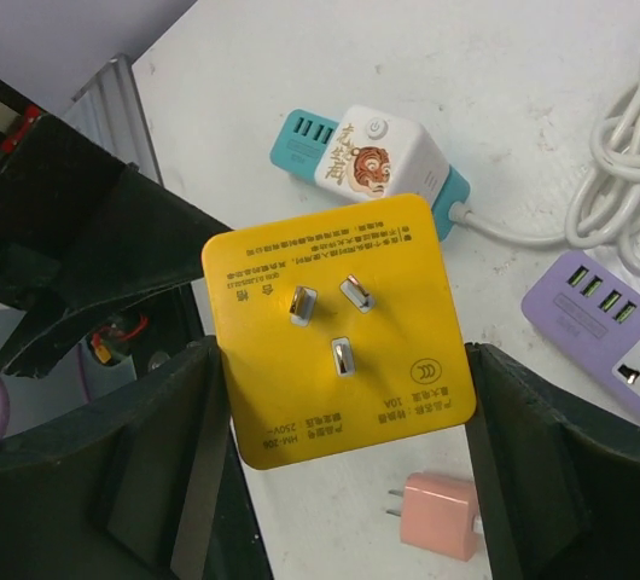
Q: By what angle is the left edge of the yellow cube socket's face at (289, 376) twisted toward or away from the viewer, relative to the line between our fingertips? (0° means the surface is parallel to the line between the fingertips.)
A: 1° toward the viewer
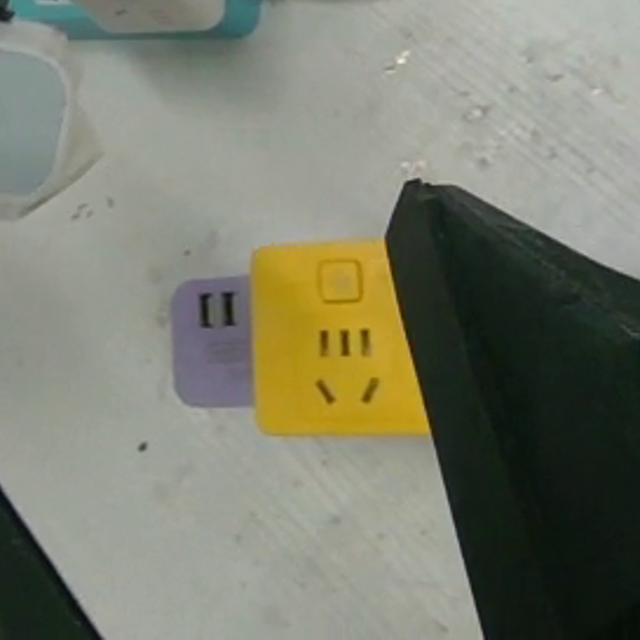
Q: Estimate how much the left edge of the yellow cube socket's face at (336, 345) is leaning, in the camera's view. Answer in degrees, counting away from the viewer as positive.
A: 11
